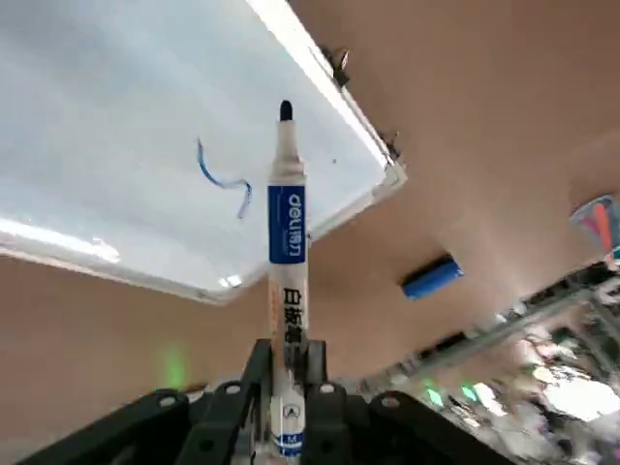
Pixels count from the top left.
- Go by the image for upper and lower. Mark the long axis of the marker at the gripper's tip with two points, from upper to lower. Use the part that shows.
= (287, 101) and (288, 457)
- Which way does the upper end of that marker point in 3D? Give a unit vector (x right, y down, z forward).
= (0.00, -1.00, -0.10)
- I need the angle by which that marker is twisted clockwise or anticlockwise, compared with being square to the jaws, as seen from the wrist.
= 1 degree clockwise.
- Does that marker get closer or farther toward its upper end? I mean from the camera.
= Closer.
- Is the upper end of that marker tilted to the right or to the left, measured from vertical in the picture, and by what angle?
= 0 degrees.
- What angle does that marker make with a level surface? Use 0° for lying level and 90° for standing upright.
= 45 degrees.
